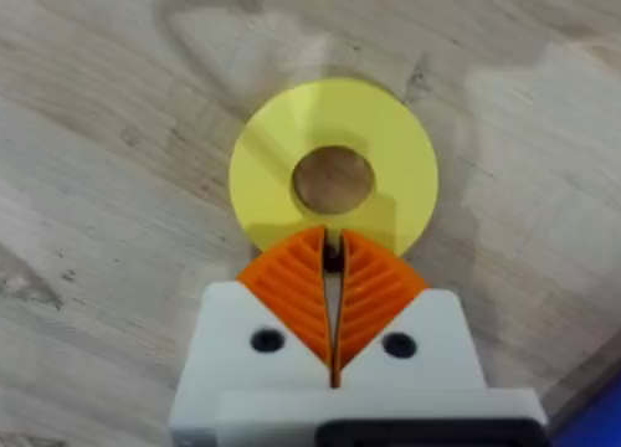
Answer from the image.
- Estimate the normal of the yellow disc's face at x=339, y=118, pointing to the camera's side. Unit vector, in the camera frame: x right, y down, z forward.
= x=-0.02, y=0.39, z=-0.92
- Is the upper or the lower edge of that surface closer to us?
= upper
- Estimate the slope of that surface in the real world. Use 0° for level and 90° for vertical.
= 0°
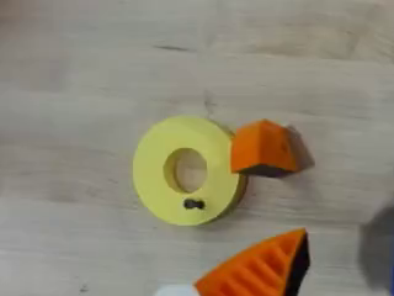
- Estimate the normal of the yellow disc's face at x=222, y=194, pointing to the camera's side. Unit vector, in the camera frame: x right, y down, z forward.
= x=-0.47, y=-0.09, z=-0.88
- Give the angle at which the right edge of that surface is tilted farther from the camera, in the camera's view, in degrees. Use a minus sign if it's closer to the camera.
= -26
